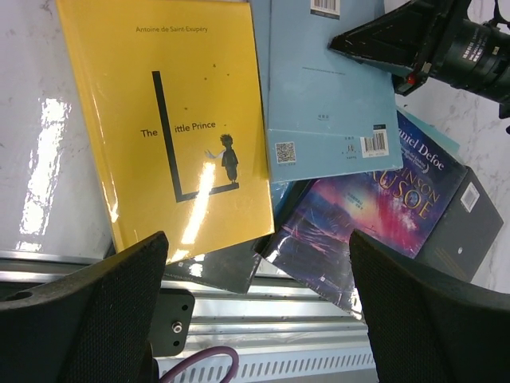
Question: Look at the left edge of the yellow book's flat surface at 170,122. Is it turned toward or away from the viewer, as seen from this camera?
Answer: toward

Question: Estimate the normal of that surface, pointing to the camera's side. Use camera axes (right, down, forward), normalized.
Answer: (0.43, 0.18, -0.88)

